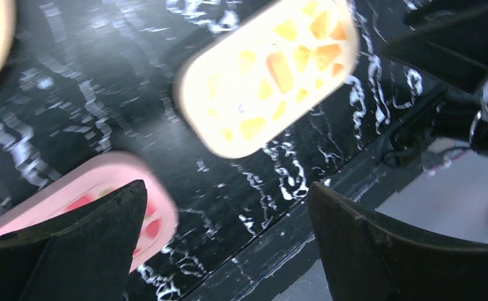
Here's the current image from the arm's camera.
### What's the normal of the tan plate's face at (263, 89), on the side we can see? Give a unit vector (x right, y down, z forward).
[0.42, 0.29, -0.86]

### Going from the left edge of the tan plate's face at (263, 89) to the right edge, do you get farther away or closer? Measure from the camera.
farther away

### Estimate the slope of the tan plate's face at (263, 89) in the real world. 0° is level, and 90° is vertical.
0 deg

